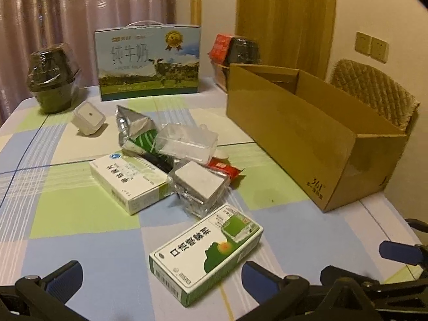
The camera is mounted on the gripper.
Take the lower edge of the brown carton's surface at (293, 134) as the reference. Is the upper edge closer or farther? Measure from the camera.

closer

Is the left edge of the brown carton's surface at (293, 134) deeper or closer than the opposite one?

deeper

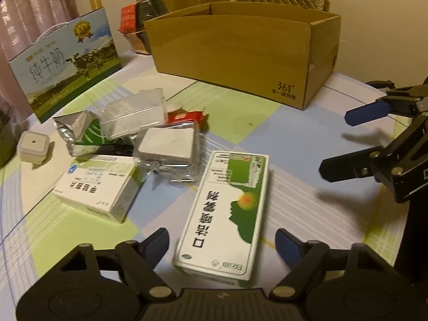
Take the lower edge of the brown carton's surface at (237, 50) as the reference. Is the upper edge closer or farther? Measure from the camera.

closer

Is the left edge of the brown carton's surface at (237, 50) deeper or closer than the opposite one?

deeper

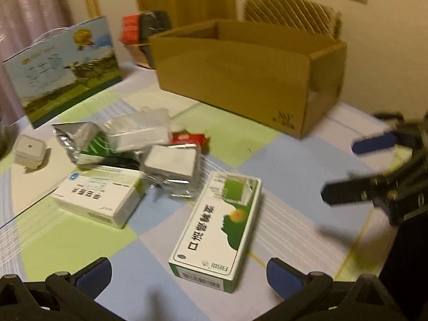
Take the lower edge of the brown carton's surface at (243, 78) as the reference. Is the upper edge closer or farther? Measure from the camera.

closer

